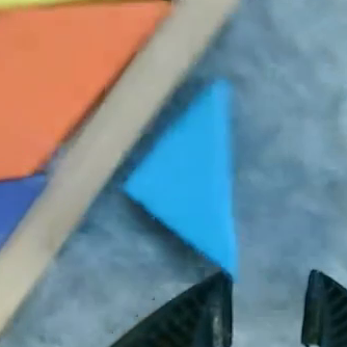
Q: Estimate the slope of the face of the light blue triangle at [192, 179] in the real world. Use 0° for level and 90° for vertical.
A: 5 deg
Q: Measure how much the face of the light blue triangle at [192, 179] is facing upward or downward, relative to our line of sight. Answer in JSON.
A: {"direction": "down", "degrees": 6}
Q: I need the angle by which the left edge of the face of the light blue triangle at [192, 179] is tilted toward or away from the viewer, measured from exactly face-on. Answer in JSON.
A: {"direction": "away", "degrees": 6}
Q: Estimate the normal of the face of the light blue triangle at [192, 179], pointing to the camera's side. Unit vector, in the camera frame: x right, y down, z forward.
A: [-0.14, 0.09, -0.99]
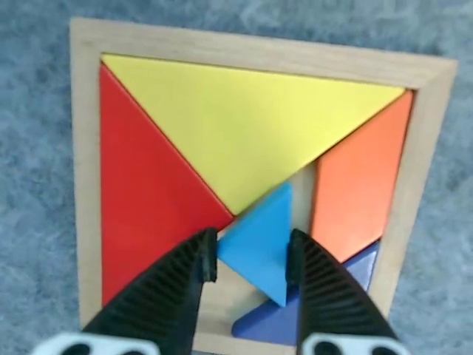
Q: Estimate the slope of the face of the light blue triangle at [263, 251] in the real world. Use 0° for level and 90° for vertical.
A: 6 deg
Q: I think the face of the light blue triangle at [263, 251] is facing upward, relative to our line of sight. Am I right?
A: No
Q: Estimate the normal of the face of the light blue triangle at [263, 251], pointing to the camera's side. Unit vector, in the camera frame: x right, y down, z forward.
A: [-0.01, 0.32, -0.95]
